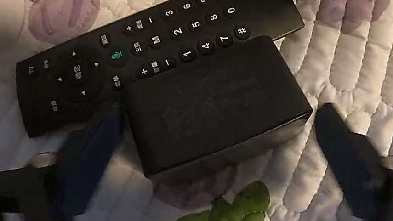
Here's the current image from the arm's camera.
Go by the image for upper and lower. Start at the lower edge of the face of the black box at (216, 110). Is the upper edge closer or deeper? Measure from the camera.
Deeper
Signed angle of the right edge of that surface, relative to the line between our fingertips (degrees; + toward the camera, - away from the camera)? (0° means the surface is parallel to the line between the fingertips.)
2
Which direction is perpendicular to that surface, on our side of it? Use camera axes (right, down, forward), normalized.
(-0.10, -0.28, -0.95)
